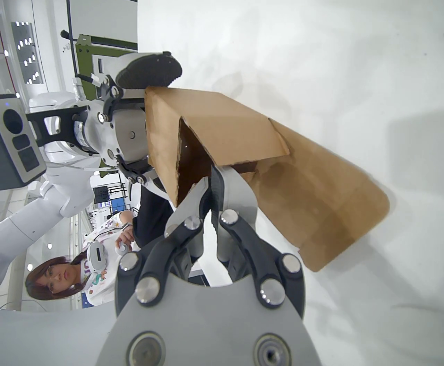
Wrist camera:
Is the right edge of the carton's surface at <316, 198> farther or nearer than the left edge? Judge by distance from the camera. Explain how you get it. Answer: Normal (right, down, forward): (-0.82, 0.16, -0.55)
Result: nearer
